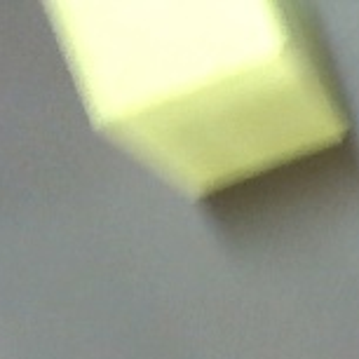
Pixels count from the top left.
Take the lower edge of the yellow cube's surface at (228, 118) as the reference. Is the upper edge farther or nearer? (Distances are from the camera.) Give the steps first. Normal (right, down, forward): x=0.26, y=0.86, z=-0.45
Result: Nearer.
